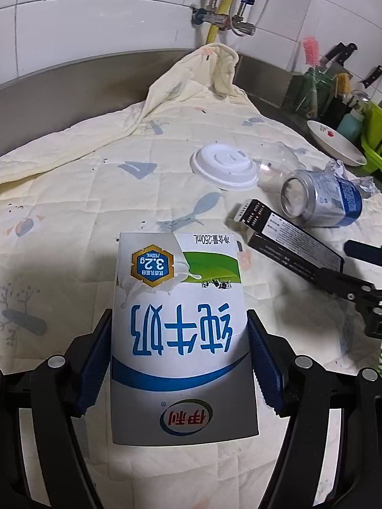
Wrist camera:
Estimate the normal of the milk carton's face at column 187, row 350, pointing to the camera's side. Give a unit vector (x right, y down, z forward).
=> (0.12, -0.49, -0.86)
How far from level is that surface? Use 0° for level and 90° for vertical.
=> 7 degrees
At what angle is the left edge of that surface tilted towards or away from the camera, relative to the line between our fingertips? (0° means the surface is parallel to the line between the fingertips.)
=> 4 degrees towards the camera
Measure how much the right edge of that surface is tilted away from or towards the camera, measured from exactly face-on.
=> 6 degrees away from the camera
